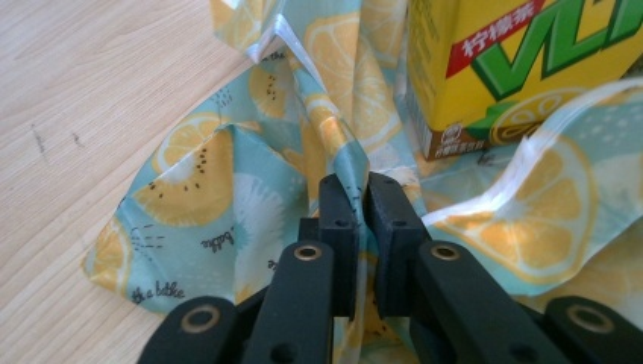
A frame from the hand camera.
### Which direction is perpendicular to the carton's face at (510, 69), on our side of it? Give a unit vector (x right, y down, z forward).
(0.10, 0.87, -0.48)

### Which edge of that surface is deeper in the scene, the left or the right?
Right

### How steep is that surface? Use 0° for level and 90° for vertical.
87 degrees

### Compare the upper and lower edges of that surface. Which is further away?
Lower

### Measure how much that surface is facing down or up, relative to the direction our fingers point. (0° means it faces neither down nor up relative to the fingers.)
43 degrees down

